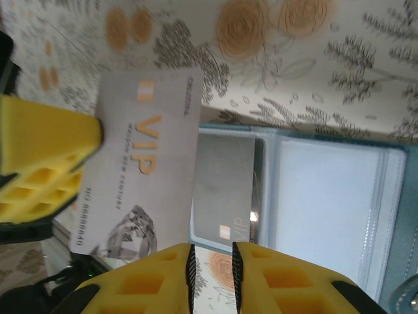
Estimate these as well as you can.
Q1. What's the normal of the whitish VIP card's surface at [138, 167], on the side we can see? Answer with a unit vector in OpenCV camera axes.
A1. [-0.31, -0.17, -0.94]

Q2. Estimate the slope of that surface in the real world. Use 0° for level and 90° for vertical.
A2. 31 deg

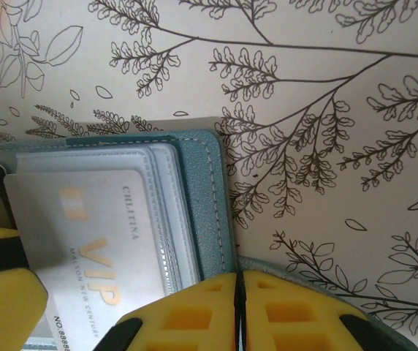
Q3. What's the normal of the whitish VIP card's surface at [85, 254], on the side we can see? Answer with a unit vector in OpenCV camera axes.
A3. [-0.32, 0.28, -0.91]

